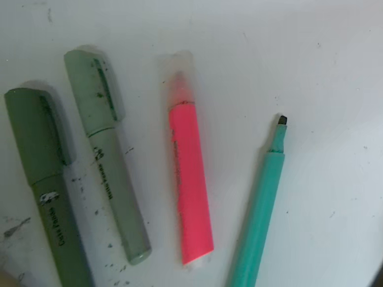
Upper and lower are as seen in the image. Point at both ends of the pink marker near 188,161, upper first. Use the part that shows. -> 178,72 and 198,259
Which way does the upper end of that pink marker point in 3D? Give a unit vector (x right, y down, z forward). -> [-0.20, -0.95, 0.24]
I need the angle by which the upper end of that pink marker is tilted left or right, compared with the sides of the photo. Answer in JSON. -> {"direction": "left", "degrees": 6}
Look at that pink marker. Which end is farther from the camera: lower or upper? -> the upper end
